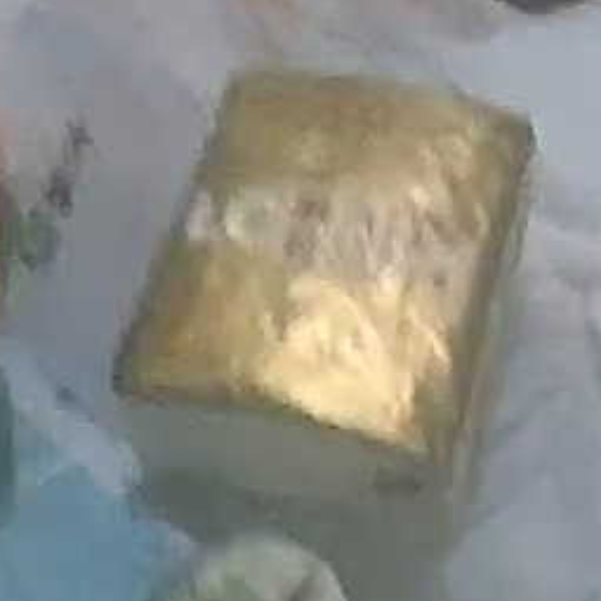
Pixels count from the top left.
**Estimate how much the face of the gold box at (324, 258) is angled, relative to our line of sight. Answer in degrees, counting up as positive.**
35

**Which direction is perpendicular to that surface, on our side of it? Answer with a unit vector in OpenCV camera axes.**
x=-0.04, y=-0.55, z=-0.83

